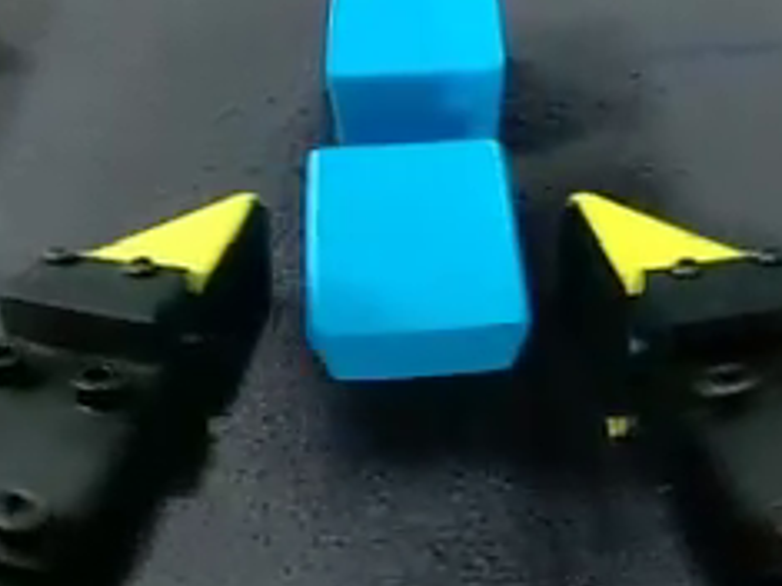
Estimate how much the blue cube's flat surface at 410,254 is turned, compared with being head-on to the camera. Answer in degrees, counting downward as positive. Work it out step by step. Normal (right, down, forward): (-0.07, -0.36, -0.93)
Result: -24
